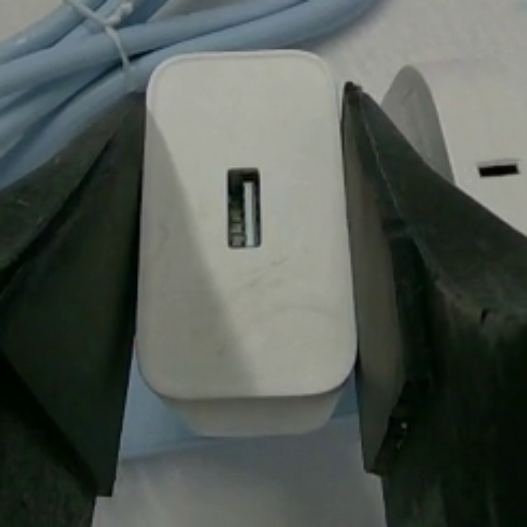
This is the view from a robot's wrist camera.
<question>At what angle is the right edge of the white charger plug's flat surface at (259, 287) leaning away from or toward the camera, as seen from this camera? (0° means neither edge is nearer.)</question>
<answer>away by 4°</answer>
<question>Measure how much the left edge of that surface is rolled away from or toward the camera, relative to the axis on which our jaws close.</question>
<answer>toward by 5°</answer>
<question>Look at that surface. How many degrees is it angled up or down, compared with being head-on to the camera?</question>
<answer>up by 11°</answer>
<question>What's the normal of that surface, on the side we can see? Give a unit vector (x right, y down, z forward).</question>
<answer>[0.07, -0.21, -0.98]</answer>
